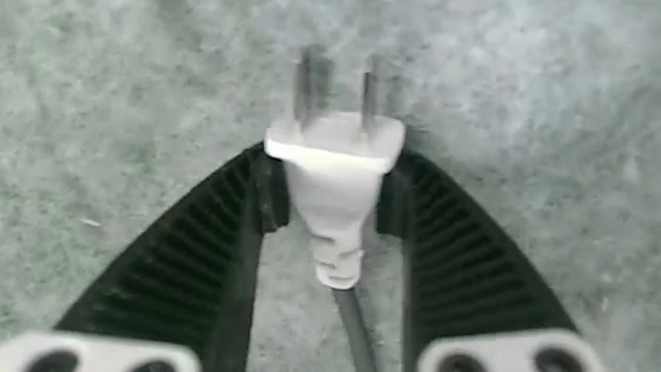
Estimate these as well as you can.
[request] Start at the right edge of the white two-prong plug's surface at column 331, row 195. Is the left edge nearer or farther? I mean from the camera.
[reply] farther
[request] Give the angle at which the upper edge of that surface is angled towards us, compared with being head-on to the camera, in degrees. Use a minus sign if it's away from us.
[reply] 45
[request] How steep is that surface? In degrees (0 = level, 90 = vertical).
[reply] 8°
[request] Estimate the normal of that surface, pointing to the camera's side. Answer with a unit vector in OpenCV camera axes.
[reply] (-0.20, 0.68, -0.71)
